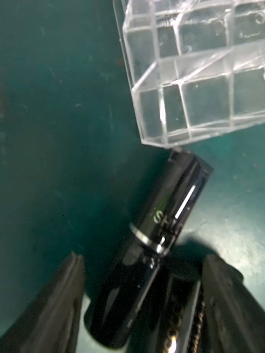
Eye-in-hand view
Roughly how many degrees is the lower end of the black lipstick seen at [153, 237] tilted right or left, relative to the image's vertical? Left by 27 degrees.
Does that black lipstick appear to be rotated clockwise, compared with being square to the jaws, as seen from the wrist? Yep.
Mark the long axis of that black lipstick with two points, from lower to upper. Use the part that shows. [100, 343] and [194, 154]
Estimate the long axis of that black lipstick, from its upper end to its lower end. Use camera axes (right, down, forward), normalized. (-0.49, 0.87, 0.05)
